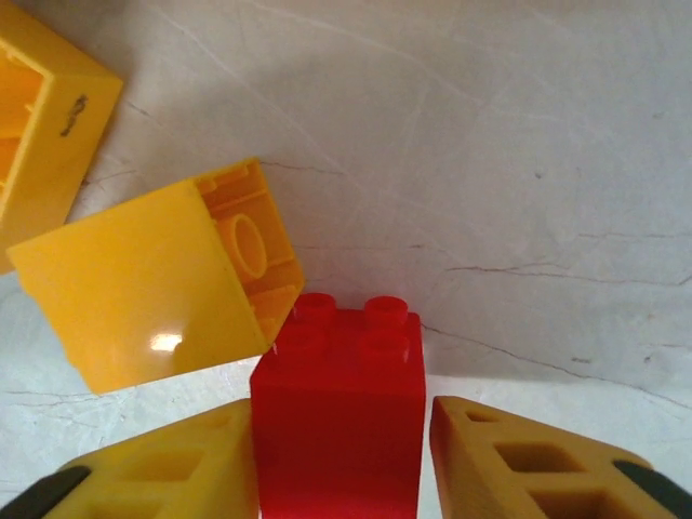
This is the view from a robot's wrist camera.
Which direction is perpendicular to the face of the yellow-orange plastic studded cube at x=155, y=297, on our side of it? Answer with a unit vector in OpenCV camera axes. [-0.12, 0.31, -0.94]
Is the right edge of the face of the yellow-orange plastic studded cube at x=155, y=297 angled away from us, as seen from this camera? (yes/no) No.
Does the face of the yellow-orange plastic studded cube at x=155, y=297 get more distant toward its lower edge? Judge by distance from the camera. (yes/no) Yes.
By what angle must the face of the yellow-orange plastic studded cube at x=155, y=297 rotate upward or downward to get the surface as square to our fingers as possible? Turn it downward by 8 degrees.
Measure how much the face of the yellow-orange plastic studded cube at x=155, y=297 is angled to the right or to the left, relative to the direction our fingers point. To the left by 7 degrees.
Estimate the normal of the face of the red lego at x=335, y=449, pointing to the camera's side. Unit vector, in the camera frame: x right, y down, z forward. [-0.09, 0.30, -0.95]
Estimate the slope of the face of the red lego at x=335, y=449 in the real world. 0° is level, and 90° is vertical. 3 degrees.
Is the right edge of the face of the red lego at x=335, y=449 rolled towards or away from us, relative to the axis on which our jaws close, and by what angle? Towards us by 5 degrees.
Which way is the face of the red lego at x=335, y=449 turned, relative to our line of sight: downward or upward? Downward.
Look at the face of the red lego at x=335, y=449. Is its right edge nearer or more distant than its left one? Nearer.
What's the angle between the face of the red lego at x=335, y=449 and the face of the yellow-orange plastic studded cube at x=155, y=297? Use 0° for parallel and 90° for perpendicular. 2 degrees.
